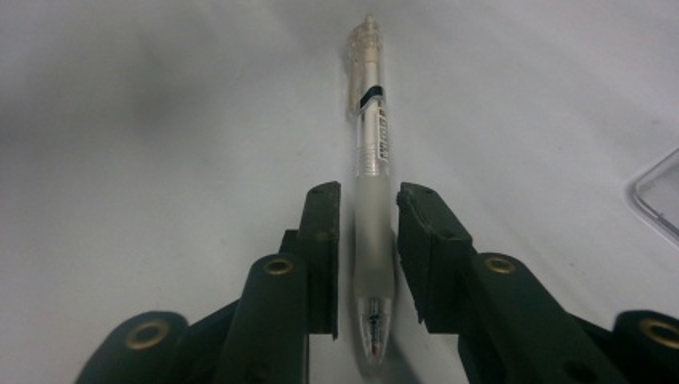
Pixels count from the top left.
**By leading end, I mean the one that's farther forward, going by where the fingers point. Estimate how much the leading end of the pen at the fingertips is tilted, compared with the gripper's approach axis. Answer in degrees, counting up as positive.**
41

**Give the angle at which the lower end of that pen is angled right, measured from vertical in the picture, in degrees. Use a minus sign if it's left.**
3

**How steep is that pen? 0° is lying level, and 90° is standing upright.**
1°

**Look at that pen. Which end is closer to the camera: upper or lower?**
Lower

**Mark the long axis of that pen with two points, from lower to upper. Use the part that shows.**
(379,364) and (363,15)

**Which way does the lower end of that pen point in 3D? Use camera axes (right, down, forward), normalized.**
[-0.01, 0.86, -0.51]

